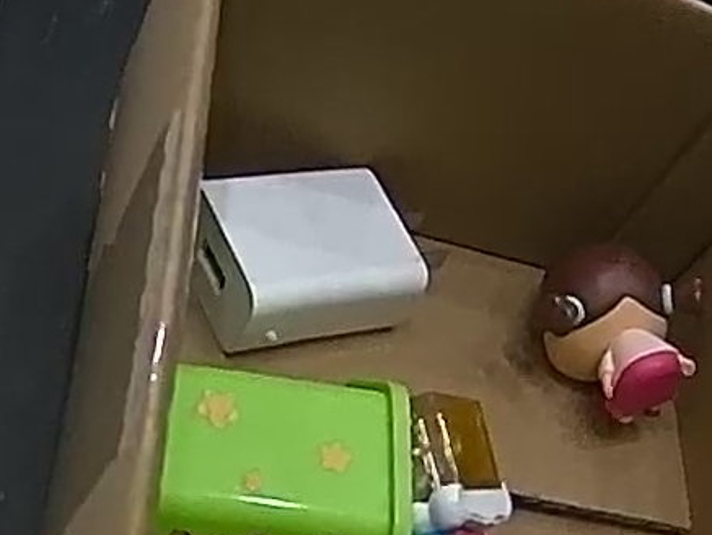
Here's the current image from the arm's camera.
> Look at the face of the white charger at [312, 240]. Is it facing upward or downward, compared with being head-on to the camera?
Upward
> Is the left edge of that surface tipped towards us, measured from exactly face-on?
Yes
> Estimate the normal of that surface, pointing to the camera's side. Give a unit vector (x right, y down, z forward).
(0.40, -0.57, -0.72)
